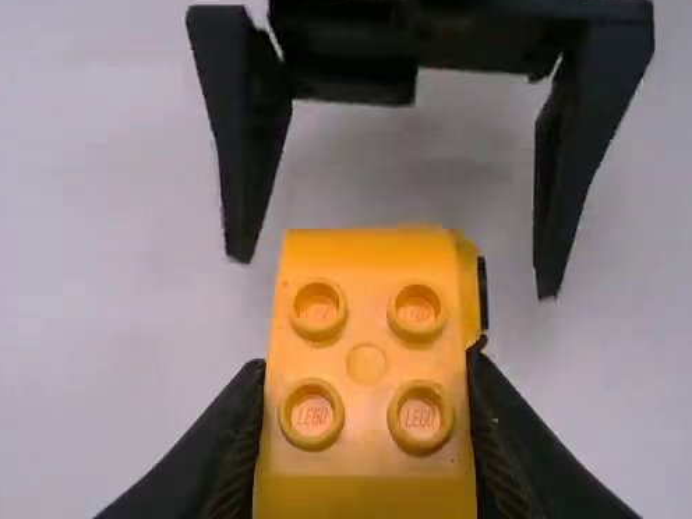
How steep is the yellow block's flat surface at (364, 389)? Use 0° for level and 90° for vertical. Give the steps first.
Normal (right, down, forward): [-0.04, -0.41, -0.91]
Up: [-0.20, -0.50, -0.85]
Result: 11 degrees.
